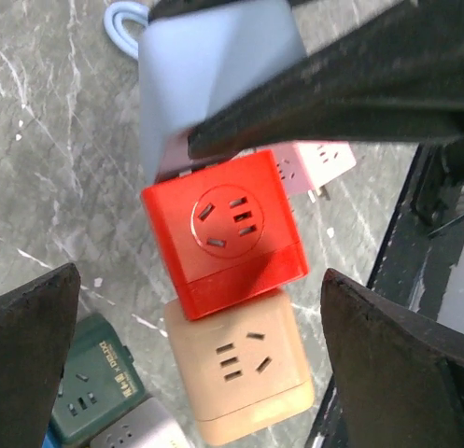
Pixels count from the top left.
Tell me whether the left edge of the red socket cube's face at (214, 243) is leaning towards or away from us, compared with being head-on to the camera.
towards
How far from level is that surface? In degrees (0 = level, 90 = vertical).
21°
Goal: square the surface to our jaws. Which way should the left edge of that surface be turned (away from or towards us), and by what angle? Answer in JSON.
{"turn": "away", "degrees": 10}
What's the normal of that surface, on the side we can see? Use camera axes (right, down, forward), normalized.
(0.20, 0.09, -0.98)
